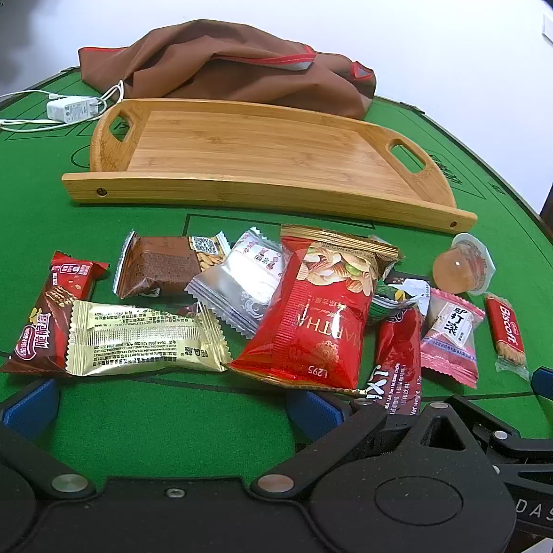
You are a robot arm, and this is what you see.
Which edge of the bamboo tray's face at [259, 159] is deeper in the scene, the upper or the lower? The upper edge
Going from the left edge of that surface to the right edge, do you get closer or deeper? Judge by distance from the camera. Deeper
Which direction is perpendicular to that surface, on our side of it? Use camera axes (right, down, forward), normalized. (0.20, -0.75, -0.64)
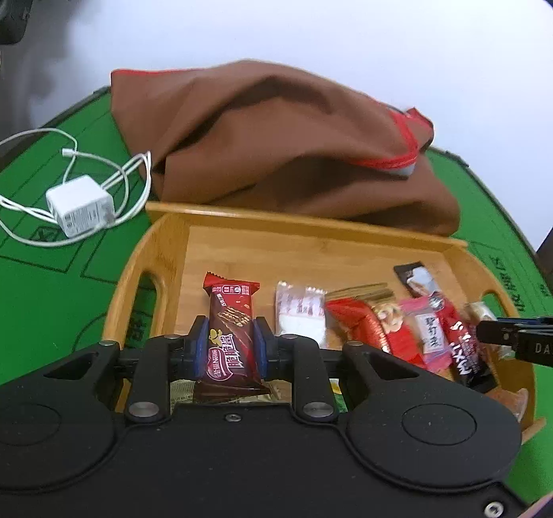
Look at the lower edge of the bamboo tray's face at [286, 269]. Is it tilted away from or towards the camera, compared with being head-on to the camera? Towards the camera
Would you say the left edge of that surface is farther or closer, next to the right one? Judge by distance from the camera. Closer
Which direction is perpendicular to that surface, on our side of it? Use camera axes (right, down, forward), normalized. (0.22, -0.68, -0.70)
